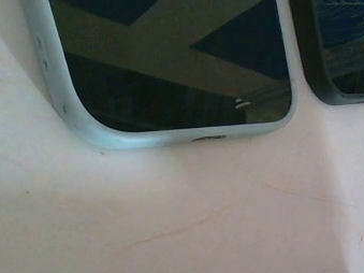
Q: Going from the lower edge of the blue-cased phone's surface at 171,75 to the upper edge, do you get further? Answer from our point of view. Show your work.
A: Normal (right, down, forward): (0.50, -0.23, -0.84)
Result: Yes.
